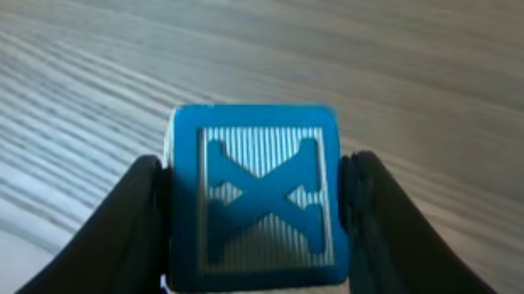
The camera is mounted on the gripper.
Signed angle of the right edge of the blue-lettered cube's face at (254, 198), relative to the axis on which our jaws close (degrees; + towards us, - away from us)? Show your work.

Normal (right, down, forward): x=0.13, y=-0.17, z=-0.98
Line between the fingertips: x=1.00, y=0.01, z=0.01
Result: -7

